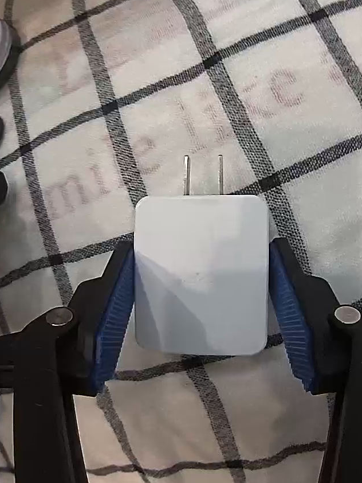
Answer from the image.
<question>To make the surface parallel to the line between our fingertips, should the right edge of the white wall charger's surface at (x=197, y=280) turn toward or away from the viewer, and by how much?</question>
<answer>turn it 6 degrees away from the viewer</answer>
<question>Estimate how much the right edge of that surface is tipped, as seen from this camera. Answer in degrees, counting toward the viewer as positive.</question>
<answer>7</answer>
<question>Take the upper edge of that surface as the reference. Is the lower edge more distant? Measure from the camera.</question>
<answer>yep</answer>
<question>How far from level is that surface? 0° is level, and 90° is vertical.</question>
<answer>7 degrees</answer>
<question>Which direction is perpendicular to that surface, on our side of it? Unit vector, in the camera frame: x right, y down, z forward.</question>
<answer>(-0.16, 0.08, -0.98)</answer>
